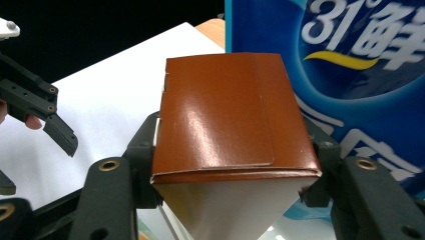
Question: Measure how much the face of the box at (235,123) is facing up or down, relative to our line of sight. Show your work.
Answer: Normal (right, down, forward): x=-0.02, y=-0.58, z=-0.82
Result: 34 deg up

